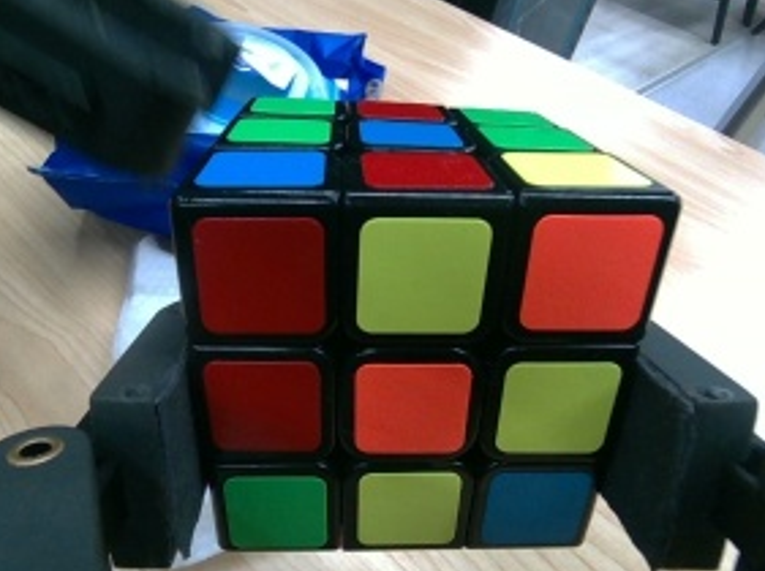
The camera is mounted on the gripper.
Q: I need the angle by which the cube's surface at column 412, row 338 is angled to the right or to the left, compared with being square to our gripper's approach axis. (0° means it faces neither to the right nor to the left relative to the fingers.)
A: 1° right
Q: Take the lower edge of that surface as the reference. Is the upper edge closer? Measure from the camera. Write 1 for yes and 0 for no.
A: 1
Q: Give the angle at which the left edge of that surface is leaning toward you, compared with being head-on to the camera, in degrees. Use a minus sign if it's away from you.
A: 8
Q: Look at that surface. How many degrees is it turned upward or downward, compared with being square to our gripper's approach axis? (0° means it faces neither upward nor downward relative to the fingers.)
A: 8° down
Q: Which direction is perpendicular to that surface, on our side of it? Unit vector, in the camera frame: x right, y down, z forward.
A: [0.08, 0.41, -0.91]
